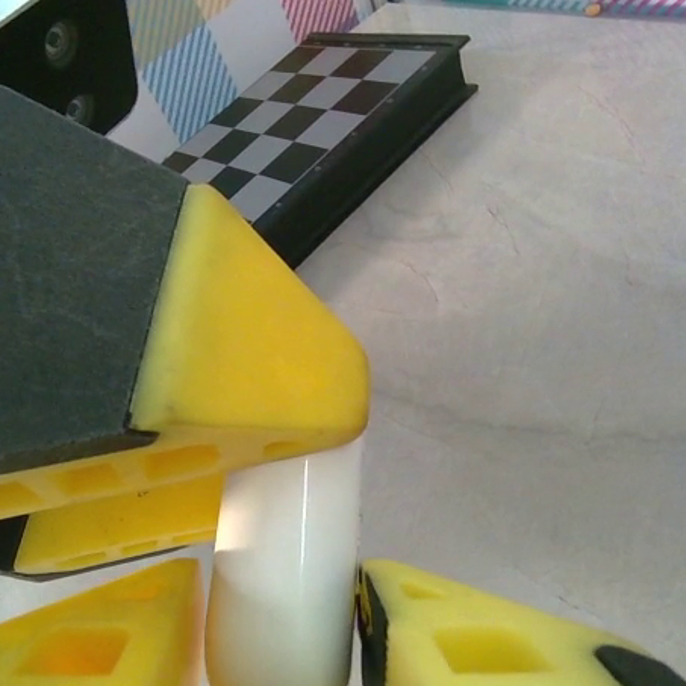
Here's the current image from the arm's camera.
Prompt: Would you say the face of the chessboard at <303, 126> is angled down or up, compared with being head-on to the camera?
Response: Up

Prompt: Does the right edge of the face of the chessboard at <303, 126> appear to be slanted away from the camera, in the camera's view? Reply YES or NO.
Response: NO

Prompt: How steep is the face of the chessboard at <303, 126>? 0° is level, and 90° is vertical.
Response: 0 deg

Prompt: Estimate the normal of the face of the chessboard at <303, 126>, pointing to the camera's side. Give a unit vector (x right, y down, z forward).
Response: x=-0.30, y=-0.62, z=-0.72

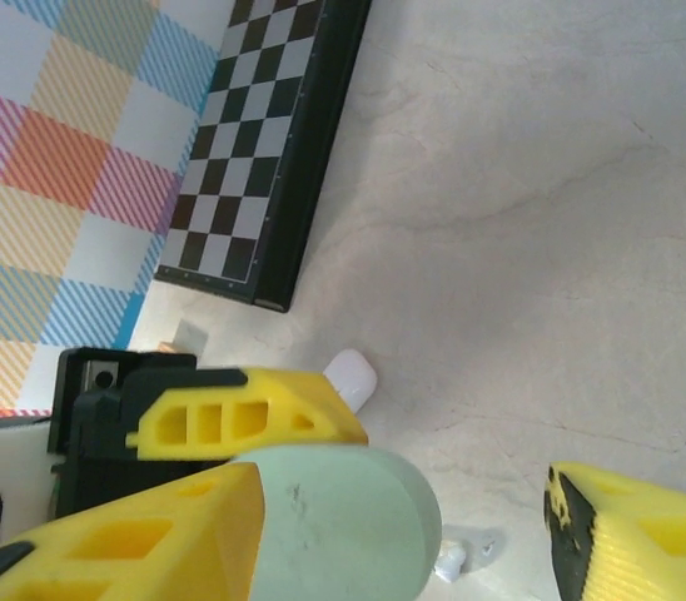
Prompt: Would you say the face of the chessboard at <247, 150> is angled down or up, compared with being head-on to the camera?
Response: Up

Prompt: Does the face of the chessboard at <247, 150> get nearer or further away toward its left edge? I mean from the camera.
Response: Further away

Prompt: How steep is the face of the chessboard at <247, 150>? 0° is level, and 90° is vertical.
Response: 0 deg

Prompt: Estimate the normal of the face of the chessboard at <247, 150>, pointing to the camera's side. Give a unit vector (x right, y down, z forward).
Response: x=-0.65, y=-0.20, z=-0.74

